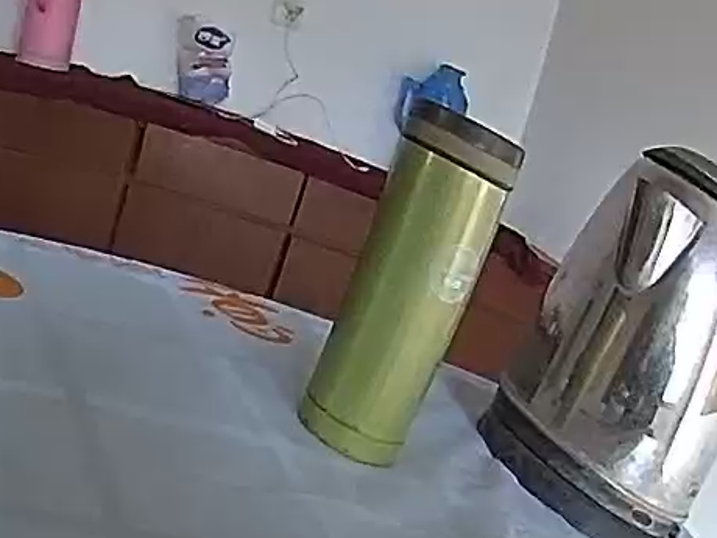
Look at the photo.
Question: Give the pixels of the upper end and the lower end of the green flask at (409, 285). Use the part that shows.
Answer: (467, 114) and (339, 453)

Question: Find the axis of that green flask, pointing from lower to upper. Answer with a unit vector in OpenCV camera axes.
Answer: [0.39, -0.91, -0.14]

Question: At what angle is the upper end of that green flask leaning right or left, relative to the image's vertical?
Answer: right by 21 degrees

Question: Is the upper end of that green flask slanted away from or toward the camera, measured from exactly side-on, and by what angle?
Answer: toward by 8 degrees

